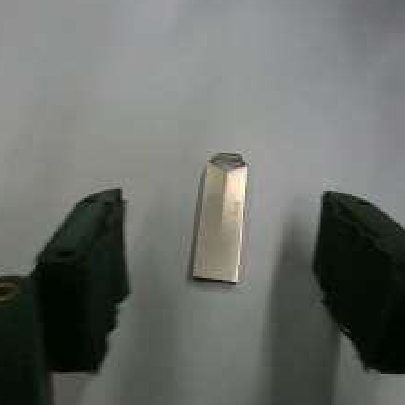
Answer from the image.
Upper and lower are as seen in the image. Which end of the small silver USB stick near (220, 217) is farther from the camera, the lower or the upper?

The upper end.

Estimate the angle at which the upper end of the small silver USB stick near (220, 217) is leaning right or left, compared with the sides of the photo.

8° right.

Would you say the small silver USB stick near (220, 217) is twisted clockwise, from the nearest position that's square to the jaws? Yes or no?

Yes.

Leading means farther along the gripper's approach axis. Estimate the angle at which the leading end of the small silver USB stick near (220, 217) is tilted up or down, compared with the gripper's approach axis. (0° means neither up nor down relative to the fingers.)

51° up.

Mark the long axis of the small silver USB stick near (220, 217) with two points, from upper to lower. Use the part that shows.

(229, 154) and (211, 281)

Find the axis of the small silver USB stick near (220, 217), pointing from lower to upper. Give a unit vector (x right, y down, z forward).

[0.14, -0.91, 0.38]

